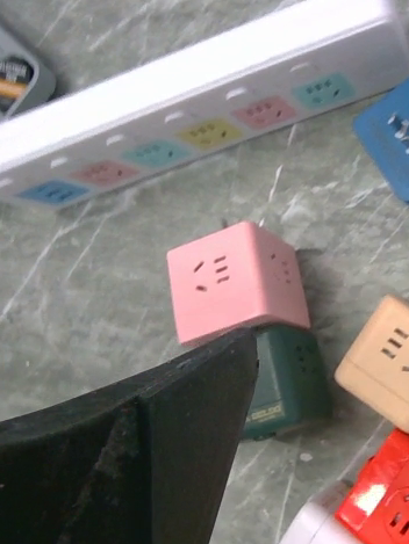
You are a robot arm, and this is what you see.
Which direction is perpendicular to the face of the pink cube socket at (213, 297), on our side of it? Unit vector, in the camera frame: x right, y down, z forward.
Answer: [-0.59, -0.24, -0.77]
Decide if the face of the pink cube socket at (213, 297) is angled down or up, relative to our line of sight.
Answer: Up.
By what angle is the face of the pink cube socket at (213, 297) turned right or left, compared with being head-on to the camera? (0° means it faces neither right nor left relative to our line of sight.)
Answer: Left by 37 deg.
